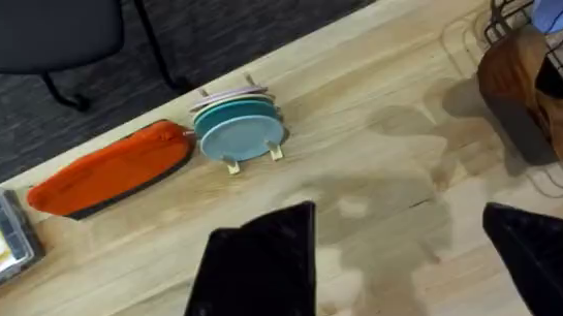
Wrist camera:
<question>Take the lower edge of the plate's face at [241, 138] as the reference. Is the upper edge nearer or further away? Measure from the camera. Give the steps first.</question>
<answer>Normal (right, down, forward): [0.26, 0.85, -0.45]
Result: nearer</answer>
